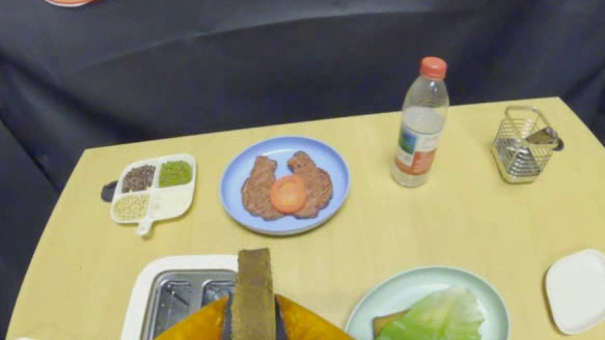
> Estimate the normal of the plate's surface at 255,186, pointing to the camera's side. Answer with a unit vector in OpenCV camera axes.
(-0.05, -0.65, -0.76)
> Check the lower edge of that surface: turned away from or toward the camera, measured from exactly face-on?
toward the camera
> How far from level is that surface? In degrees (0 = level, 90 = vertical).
1°
